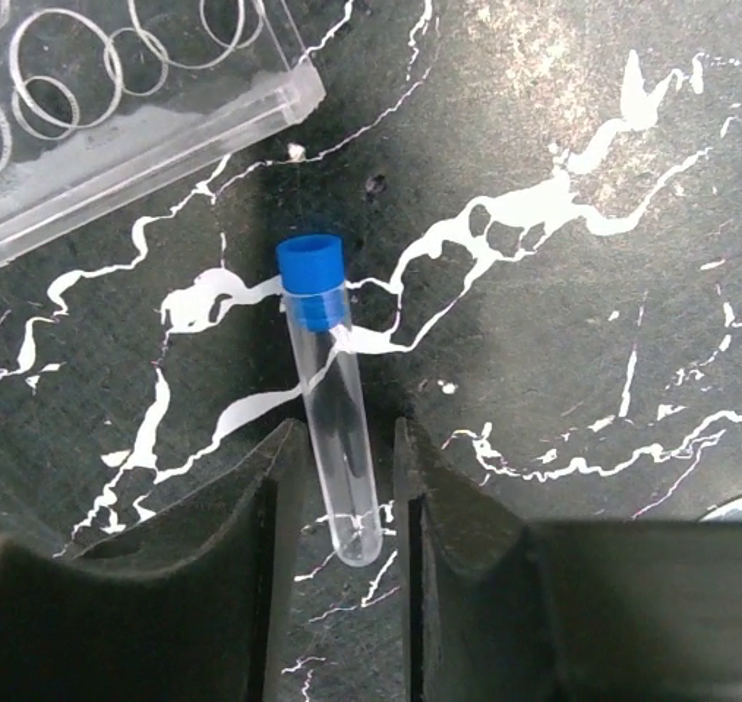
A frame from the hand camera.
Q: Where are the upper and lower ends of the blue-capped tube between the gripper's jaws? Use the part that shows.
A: 306,235 and 359,566
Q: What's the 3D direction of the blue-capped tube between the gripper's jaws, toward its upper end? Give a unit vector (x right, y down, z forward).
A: (-0.10, -0.86, -0.51)
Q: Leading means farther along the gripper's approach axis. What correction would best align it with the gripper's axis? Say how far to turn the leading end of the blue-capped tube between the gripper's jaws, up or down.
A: Turn it 71 degrees down.
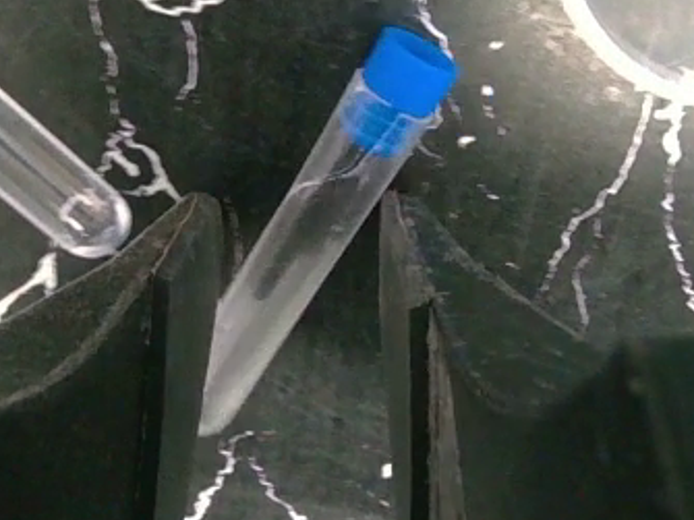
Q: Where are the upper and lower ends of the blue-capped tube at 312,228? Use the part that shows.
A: 425,39 and 192,428
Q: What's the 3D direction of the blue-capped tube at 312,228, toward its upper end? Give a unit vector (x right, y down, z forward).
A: (0.45, -0.71, -0.54)
